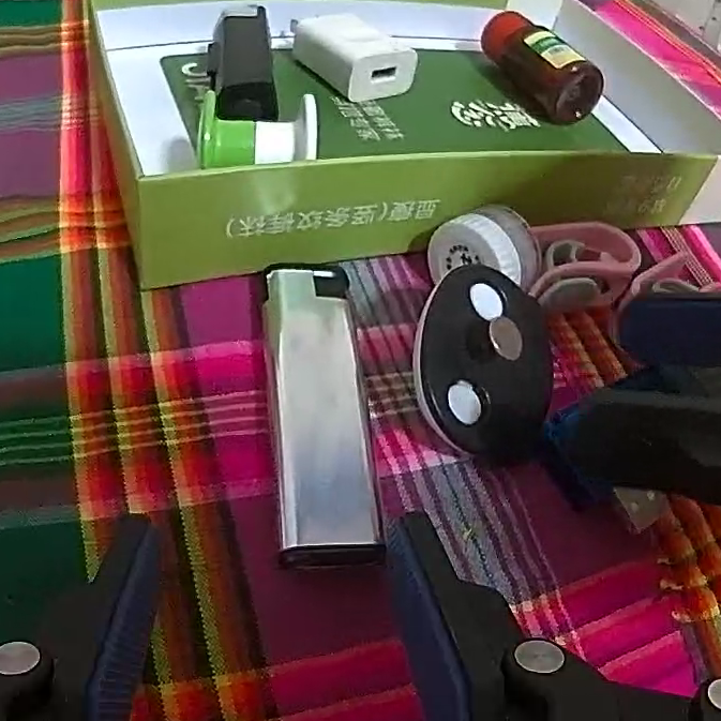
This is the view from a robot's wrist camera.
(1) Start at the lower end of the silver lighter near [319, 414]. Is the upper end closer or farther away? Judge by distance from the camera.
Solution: Farther away
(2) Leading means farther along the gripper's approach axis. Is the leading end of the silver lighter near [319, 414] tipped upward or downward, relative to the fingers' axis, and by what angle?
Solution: Upward by 38°
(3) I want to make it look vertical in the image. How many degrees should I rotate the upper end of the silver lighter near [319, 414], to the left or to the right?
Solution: Turn it to the right by 5°
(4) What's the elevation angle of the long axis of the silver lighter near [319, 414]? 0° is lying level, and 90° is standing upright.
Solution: 1°
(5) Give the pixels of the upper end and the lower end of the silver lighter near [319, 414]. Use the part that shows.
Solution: [305, 264] and [331, 565]
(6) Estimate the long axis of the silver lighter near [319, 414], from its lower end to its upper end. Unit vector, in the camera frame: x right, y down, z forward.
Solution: [-0.11, -0.80, 0.59]
